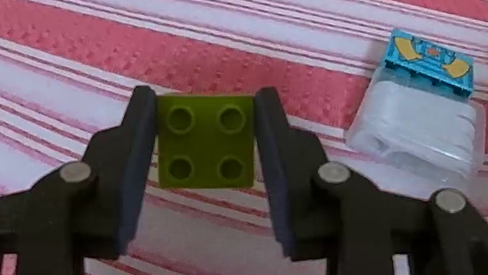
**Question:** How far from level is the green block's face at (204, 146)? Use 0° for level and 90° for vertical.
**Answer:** 55°.

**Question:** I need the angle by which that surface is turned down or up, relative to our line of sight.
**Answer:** Down by 18°.

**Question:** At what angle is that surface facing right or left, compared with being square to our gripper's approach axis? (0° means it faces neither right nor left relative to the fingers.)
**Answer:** Left by 3°.

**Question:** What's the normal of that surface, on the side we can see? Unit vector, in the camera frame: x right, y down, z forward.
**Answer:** x=0.07, y=0.28, z=-0.96

